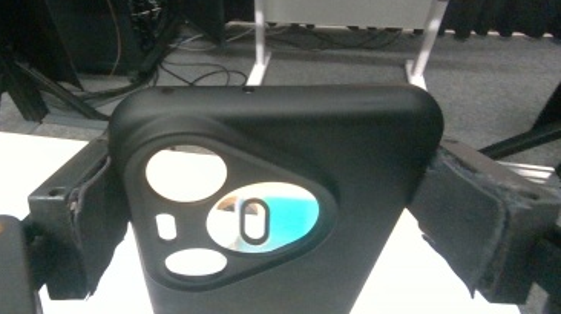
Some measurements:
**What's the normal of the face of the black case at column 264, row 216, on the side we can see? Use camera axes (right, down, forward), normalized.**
x=0.19, y=0.52, z=-0.83

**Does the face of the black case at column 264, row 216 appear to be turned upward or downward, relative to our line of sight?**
Down

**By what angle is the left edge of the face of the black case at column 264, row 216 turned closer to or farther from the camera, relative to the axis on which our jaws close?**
4° closer

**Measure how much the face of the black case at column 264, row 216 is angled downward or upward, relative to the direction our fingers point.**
10° down

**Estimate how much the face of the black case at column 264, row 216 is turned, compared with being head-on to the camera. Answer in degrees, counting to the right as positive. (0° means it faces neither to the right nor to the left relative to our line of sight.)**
11

